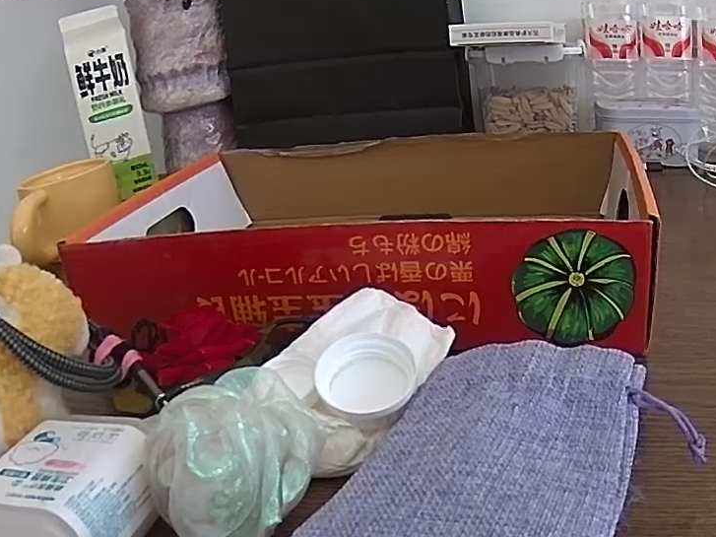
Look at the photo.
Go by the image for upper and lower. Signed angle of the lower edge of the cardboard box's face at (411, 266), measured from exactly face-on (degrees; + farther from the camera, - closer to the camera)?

24

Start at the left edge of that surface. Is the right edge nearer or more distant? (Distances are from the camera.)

Nearer.

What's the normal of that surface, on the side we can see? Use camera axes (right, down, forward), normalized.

x=-0.24, y=0.40, z=-0.88

